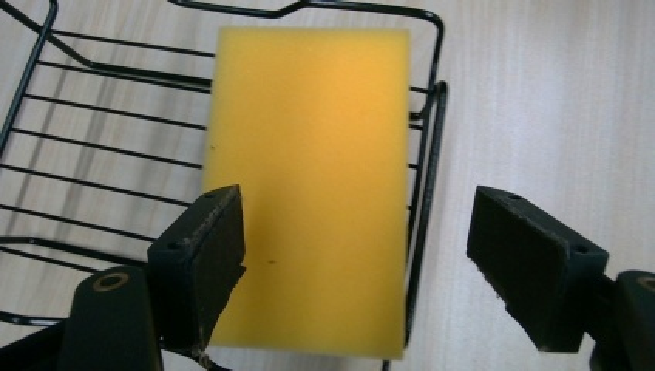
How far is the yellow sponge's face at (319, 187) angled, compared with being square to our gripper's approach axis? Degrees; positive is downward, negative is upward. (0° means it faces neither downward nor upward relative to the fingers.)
-25
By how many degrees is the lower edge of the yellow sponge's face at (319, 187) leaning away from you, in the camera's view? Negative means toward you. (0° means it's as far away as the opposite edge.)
-7
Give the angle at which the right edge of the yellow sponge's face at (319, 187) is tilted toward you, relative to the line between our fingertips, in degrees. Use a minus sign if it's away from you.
3
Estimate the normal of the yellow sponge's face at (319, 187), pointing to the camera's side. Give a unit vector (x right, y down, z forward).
(-0.05, -0.13, -0.99)
